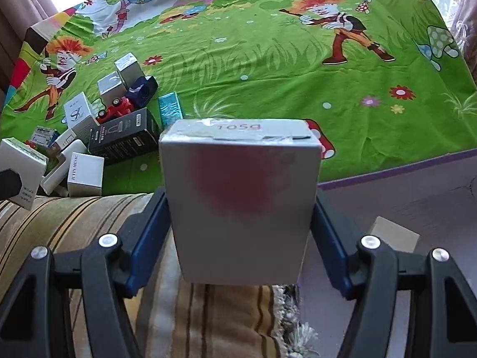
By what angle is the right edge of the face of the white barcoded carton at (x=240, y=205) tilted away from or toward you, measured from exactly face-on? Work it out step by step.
Normal (right, down, forward): [-0.04, 0.50, -0.86]
Result: toward me by 2 deg
